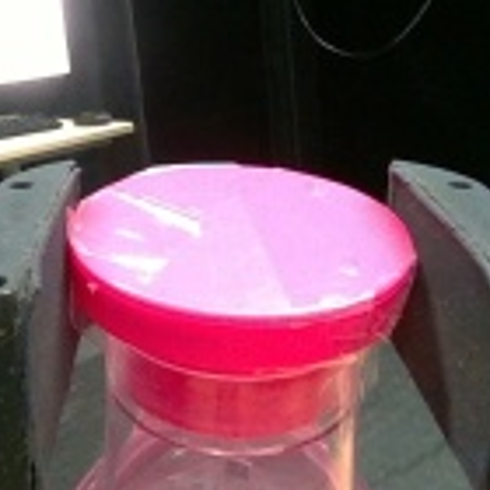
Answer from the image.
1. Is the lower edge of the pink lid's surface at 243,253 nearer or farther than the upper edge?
Nearer
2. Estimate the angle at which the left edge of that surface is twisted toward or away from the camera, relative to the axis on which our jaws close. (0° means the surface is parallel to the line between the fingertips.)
0°
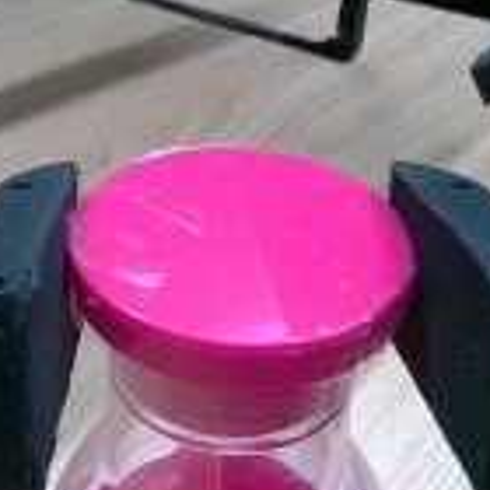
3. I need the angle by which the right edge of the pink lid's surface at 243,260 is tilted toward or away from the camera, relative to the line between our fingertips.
3° away
